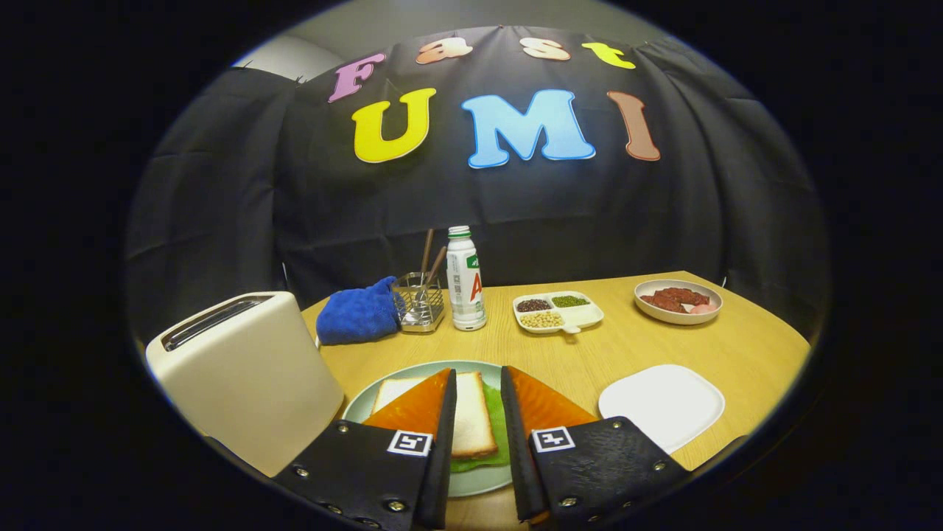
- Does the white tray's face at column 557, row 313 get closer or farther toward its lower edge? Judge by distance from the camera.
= Closer.
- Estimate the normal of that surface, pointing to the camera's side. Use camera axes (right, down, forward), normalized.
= x=-0.13, y=-0.97, z=-0.22
